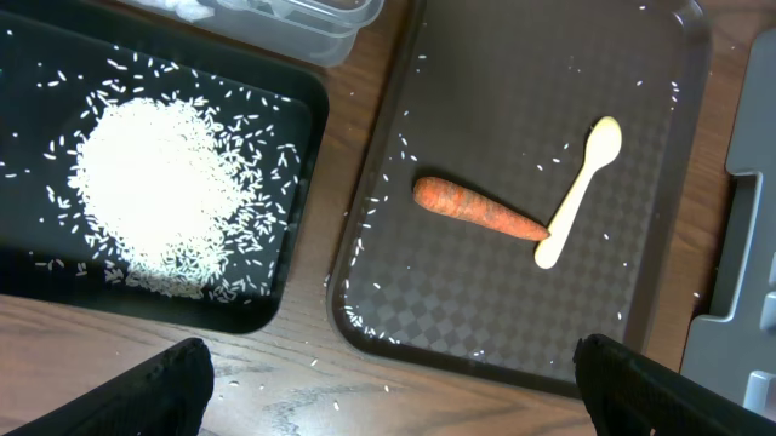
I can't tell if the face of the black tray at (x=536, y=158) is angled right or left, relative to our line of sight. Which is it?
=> Right
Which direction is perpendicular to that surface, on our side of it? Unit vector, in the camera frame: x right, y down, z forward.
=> x=0.21, y=-0.02, z=-0.98
